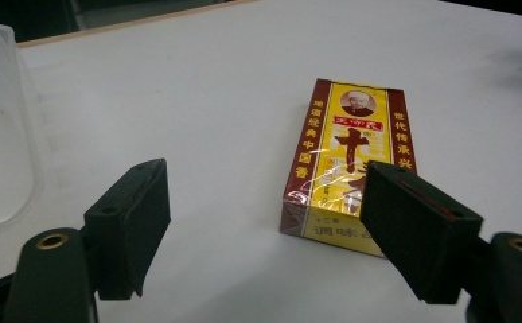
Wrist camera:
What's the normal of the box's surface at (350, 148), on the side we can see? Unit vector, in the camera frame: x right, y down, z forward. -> [0.05, -0.74, -0.67]
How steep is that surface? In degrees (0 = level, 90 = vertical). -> 1°.
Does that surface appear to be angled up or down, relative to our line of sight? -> Up.
